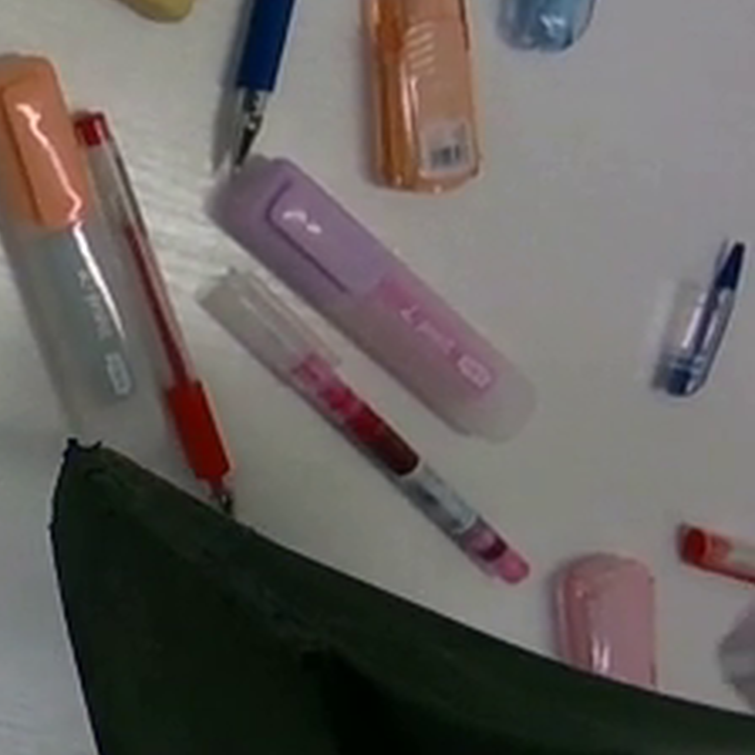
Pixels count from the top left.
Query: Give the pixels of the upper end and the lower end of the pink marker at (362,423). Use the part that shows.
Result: (221,279) and (517,582)
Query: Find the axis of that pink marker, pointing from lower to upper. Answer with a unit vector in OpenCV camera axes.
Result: (-0.56, -0.64, -0.53)
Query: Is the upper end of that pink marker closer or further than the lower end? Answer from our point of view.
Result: Closer.
